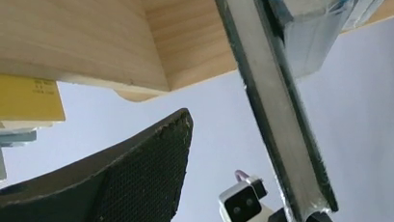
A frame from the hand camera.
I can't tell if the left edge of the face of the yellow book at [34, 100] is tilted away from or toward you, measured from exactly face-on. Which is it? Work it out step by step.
Normal (right, down, forward): [0.93, -0.27, -0.26]
Result: Toward me

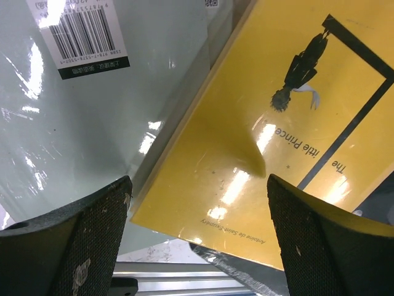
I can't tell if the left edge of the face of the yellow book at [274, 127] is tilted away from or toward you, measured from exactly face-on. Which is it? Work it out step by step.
Normal (right, down, forward): [0.11, 0.44, -0.89]
Result: Toward me

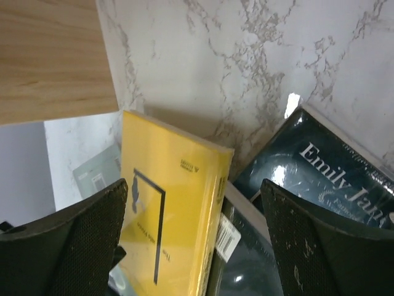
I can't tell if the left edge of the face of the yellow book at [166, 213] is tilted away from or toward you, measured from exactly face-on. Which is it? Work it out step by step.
Normal (right, down, forward): [-0.74, 0.11, -0.67]
Result: Away from me

